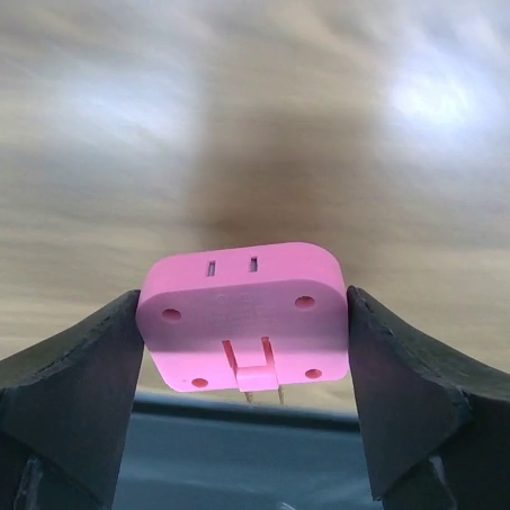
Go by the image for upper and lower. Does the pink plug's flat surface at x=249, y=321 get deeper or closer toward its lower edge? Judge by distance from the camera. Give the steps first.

Normal (right, down, forward): x=-0.03, y=0.61, z=-0.79
Result: deeper

